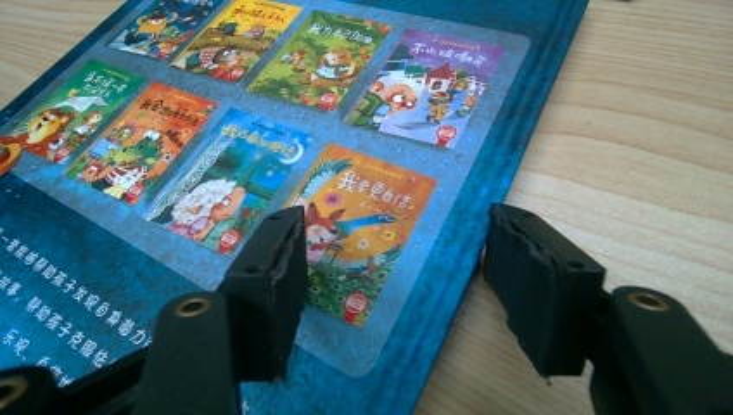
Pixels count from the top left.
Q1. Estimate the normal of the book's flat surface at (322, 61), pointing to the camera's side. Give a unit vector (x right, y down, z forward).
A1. (-0.15, -0.46, -0.87)

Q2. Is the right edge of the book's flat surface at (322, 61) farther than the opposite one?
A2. No.

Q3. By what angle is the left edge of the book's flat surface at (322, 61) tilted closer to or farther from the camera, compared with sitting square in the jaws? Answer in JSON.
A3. {"direction": "farther", "degrees": 9}

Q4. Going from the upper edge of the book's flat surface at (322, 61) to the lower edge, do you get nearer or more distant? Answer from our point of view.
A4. Nearer.

